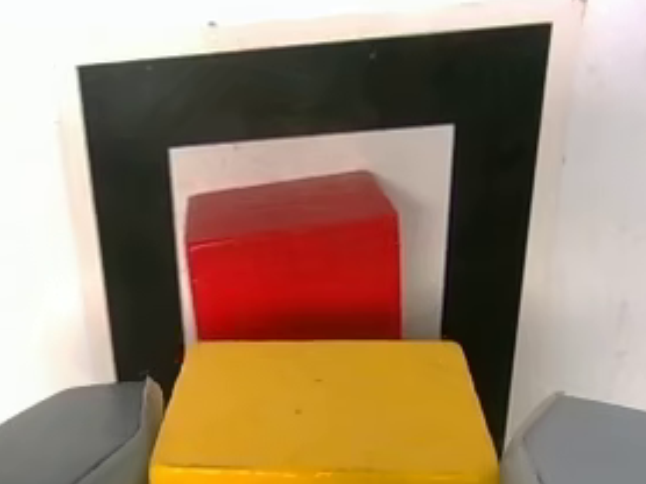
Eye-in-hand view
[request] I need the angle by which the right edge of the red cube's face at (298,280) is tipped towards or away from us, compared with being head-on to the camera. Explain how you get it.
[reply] Normal (right, down, forward): x=0.12, y=0.22, z=-0.97
Result: 6 deg away from us
